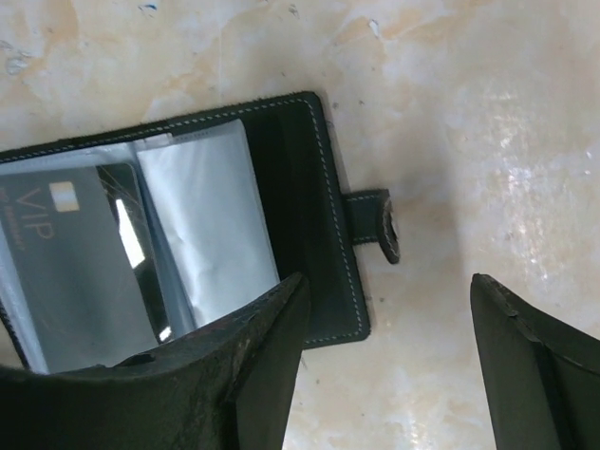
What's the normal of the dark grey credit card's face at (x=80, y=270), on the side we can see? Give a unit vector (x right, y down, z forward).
x=-0.22, y=0.21, z=-0.95
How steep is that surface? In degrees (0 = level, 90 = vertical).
3°.
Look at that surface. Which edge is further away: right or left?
Left.
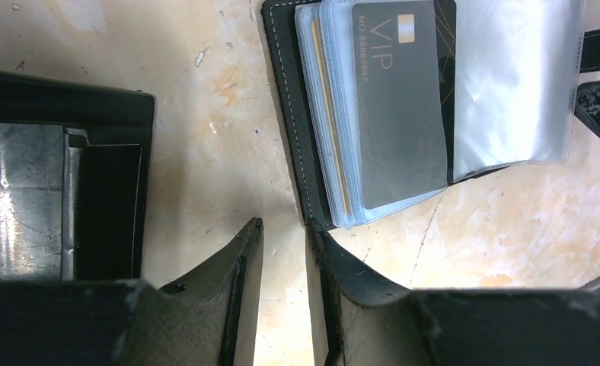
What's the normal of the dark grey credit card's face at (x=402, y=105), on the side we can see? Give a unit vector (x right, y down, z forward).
x=0.39, y=0.22, z=-0.90
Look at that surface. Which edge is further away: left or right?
Right.
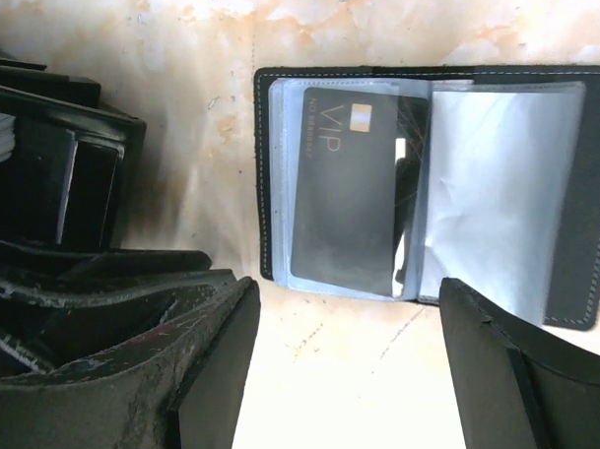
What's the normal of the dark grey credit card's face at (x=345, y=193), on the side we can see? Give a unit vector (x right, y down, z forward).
x=-0.42, y=0.20, z=-0.89
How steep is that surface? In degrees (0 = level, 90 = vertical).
2°.
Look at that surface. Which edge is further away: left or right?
Left.
